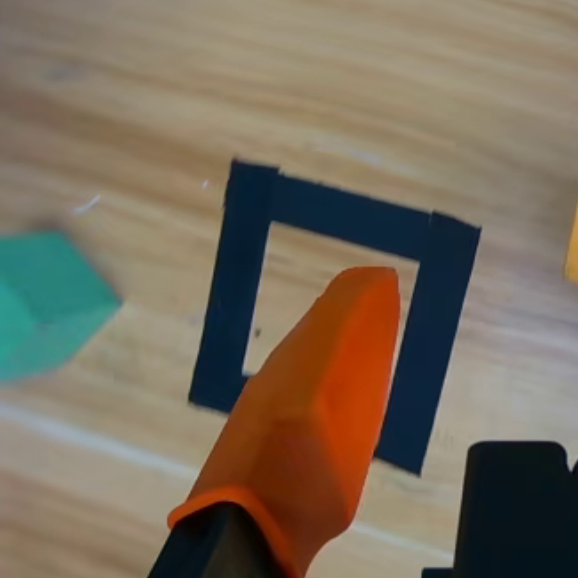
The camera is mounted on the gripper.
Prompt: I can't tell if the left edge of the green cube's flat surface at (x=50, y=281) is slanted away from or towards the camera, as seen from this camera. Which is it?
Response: towards

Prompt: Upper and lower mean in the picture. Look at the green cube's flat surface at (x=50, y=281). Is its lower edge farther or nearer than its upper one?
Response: nearer

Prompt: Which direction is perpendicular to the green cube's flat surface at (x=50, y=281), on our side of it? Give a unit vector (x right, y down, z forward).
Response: [0.63, -0.61, -0.47]

